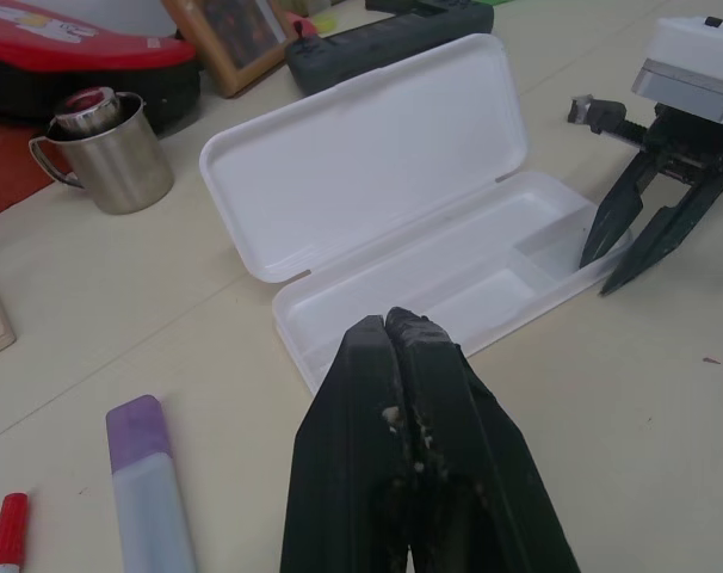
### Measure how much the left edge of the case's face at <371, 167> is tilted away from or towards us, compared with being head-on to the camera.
22° towards us

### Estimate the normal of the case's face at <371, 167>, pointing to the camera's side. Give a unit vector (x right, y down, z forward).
(0.36, 0.24, -0.90)

